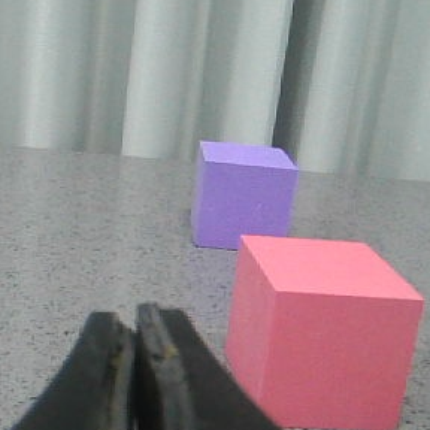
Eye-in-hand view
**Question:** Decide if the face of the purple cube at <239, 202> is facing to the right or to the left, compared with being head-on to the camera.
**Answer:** Right

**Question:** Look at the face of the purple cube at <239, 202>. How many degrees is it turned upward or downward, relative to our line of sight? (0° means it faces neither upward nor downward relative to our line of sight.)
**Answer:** 19 degrees down

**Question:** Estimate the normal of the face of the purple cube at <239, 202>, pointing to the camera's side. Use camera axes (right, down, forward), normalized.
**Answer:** (0.11, 0.34, -0.94)

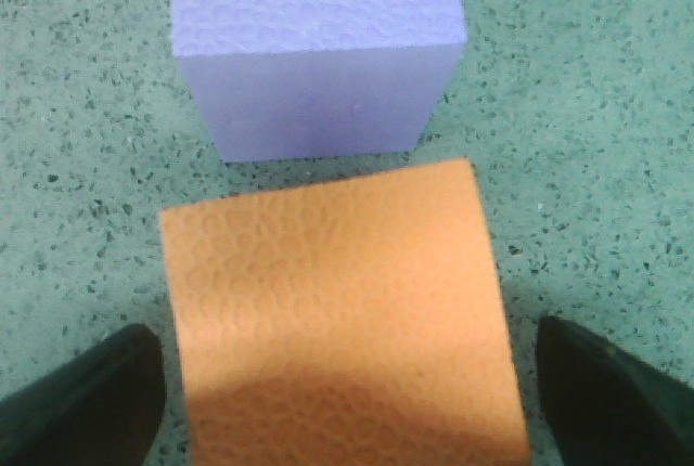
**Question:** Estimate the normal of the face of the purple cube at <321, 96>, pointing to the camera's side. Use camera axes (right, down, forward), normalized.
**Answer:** (0.09, 0.97, -0.22)

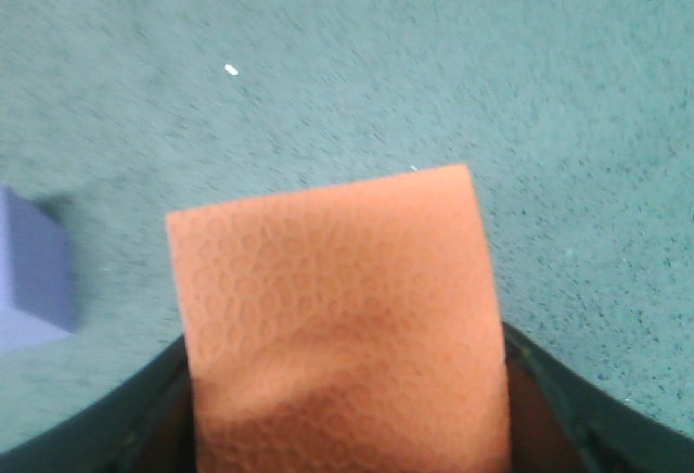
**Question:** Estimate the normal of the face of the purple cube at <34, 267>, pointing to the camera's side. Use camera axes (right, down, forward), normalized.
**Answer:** (0.97, -0.22, 0.11)

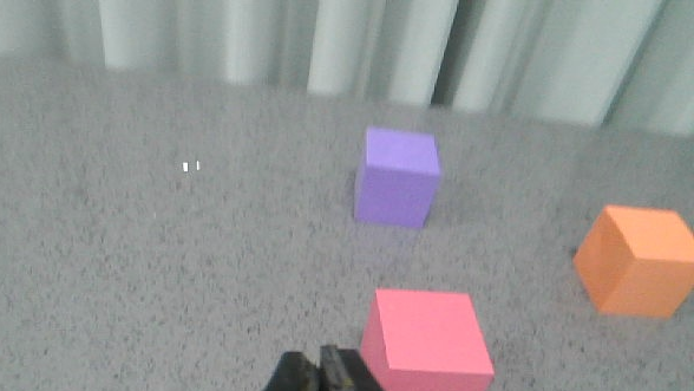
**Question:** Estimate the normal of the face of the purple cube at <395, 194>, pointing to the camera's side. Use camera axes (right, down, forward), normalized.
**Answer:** (-0.01, 0.61, -0.79)

